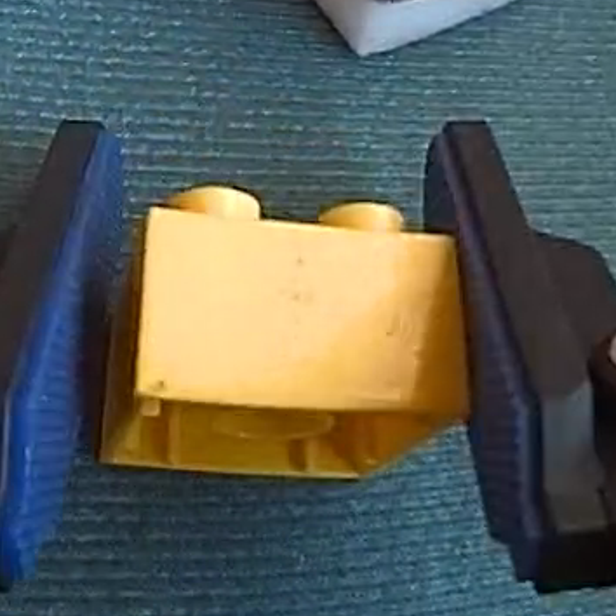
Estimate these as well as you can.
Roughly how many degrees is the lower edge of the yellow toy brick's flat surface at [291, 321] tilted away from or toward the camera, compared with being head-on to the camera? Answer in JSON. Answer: {"direction": "toward", "degrees": 7}
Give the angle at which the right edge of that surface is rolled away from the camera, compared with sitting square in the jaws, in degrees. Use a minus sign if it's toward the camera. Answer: 10
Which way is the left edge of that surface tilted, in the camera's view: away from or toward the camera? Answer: Toward
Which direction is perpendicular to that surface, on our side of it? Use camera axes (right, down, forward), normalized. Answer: x=0.21, y=-0.13, z=-0.97
